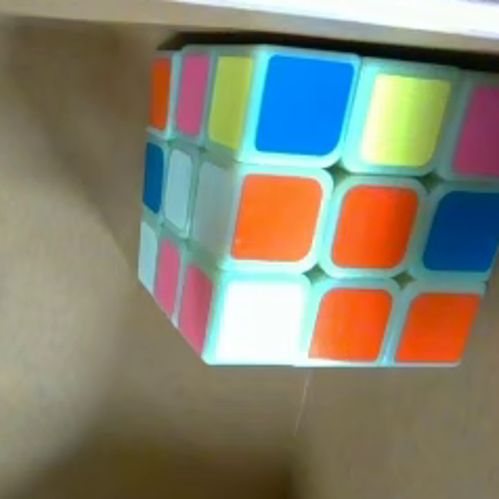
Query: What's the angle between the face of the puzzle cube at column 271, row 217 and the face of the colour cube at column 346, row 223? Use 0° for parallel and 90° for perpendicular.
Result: 1°
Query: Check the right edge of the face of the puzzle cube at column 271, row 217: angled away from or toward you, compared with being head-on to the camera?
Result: Away from me
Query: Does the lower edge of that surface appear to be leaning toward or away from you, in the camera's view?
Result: Away from me
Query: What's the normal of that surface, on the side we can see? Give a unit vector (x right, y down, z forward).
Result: x=0.36, y=0.29, z=-0.89
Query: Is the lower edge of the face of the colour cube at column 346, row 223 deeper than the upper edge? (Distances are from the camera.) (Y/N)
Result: Y
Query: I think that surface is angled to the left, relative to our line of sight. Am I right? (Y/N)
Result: N
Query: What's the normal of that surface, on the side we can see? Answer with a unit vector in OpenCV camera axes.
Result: x=0.35, y=0.30, z=-0.89
